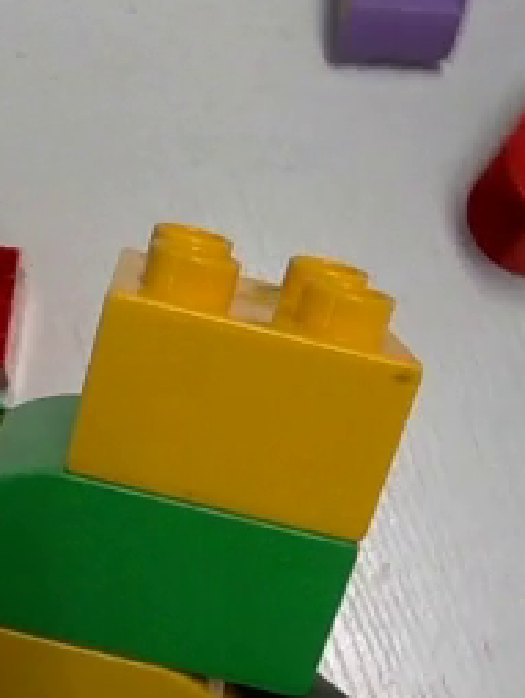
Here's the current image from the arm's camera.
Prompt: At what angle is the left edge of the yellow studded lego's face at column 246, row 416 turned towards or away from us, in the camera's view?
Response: 6 degrees towards

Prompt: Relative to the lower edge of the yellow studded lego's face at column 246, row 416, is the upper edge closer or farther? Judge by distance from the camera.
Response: closer

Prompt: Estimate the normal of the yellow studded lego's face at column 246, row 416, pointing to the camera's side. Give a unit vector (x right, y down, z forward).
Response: x=0.11, y=0.19, z=-0.97

